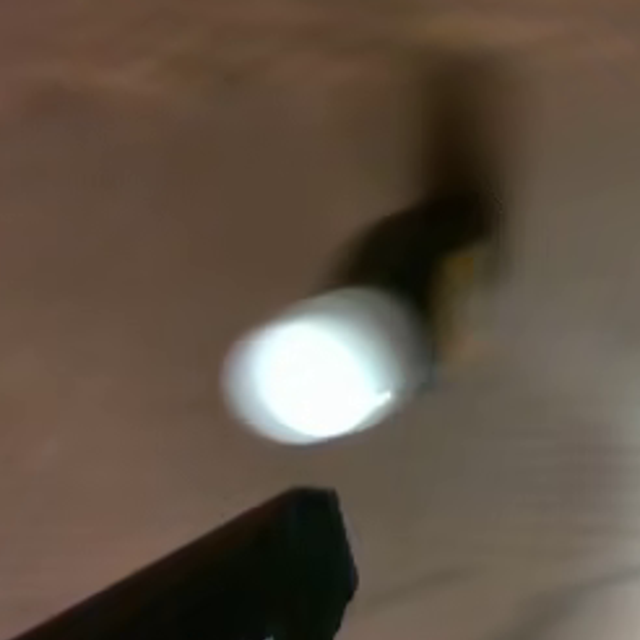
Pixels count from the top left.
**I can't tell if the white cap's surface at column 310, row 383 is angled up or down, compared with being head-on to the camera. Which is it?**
Down.

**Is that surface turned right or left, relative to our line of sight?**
Left.

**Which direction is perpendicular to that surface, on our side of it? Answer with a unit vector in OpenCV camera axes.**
x=-0.42, y=0.24, z=-0.88

